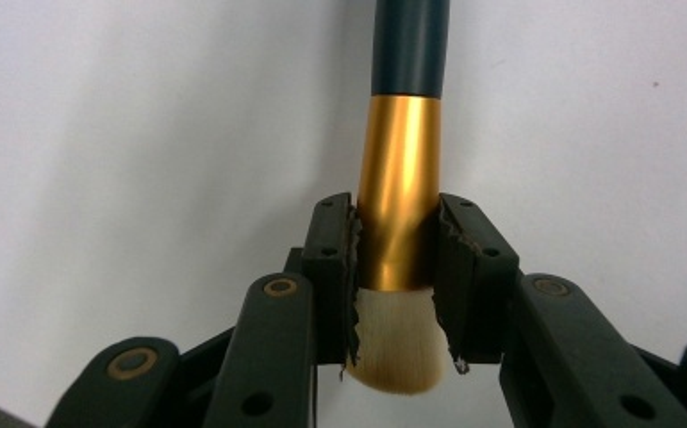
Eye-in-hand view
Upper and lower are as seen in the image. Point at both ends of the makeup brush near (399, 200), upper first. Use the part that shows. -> (406, 0) and (393, 392)
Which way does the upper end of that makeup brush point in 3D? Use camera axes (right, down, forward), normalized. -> x=0.02, y=-1.00, z=-0.09
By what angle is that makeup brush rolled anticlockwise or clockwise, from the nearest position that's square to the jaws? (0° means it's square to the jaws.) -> Clockwise by 1°.
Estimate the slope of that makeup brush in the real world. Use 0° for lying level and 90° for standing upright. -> 8°.
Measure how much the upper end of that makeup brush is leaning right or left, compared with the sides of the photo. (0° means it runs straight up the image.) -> Right by 2°.
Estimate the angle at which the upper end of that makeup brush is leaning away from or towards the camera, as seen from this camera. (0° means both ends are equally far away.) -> Towards by 4°.
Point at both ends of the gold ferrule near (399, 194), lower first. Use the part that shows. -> (395, 291) and (404, 95)
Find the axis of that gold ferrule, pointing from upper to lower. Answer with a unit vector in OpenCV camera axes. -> x=-0.04, y=1.00, z=0.07
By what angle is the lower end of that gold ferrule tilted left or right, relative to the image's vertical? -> Left by 3°.
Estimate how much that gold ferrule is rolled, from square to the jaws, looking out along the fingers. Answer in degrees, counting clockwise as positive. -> 2
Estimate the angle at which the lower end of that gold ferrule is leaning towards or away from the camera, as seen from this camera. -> Away by 1°.
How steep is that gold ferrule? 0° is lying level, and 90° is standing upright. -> 10°.
